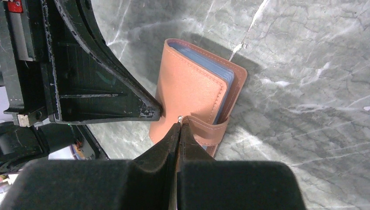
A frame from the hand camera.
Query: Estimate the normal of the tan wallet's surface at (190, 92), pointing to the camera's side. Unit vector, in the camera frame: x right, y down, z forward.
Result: (-0.66, 0.24, -0.71)
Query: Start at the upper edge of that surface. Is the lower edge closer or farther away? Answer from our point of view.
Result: farther away
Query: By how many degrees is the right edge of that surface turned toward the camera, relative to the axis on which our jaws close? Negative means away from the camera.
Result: 40
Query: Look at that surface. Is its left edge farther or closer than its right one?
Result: farther
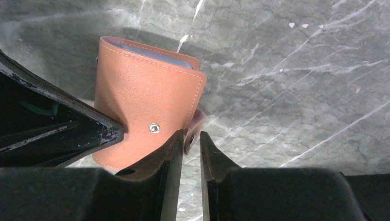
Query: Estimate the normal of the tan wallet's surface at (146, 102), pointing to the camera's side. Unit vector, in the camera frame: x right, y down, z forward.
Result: (-0.02, 0.45, -0.89)
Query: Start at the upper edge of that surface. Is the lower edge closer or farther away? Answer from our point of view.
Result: farther away
